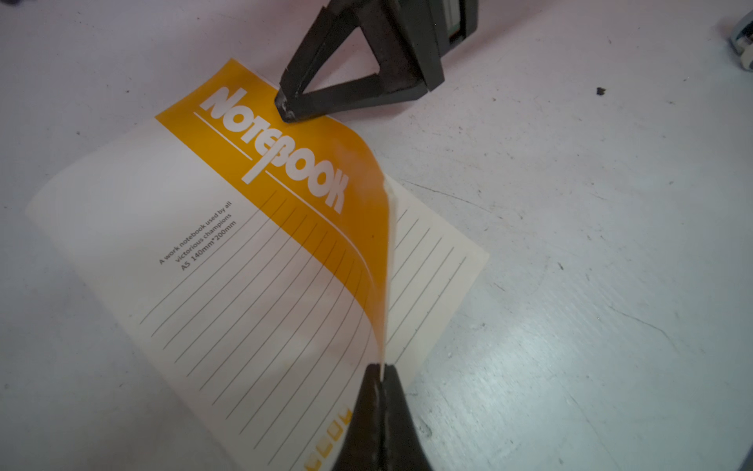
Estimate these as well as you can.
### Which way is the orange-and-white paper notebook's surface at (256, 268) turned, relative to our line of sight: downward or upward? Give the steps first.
Normal (right, down, forward): x=0.03, y=-0.31, z=-0.95
Result: up

